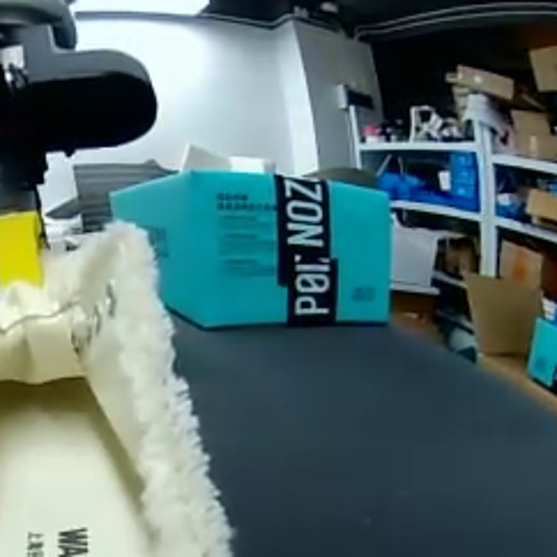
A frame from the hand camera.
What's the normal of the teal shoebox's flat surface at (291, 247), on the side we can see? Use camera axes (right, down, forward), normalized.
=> (0.50, 0.14, -0.86)
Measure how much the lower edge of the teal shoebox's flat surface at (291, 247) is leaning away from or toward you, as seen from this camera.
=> Away by 5°
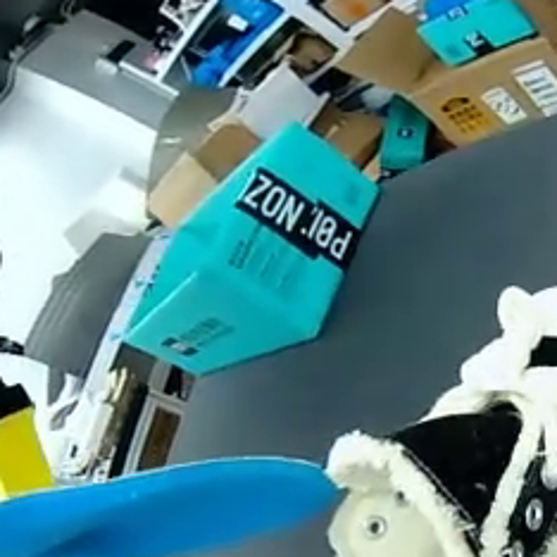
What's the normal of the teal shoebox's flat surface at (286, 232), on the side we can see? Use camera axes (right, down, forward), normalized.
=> (0.51, -0.25, -0.83)
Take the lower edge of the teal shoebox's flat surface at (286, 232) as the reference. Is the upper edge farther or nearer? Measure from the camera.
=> Farther
